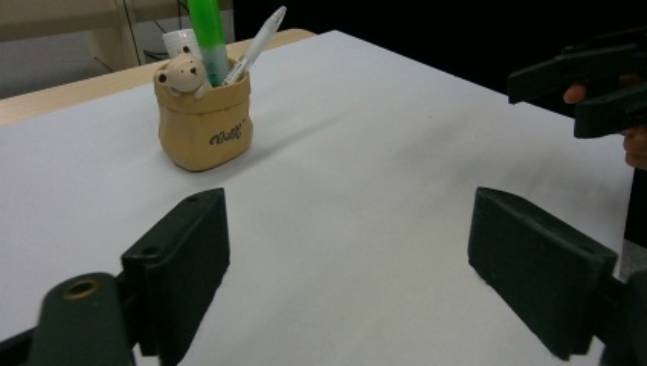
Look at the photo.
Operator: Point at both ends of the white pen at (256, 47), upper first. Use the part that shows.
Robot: (285, 7) and (228, 85)
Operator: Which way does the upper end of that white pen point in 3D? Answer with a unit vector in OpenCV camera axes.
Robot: (0.58, -0.82, 0.04)
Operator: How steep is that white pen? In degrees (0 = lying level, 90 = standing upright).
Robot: 40°
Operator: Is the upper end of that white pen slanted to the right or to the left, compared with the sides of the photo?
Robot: right
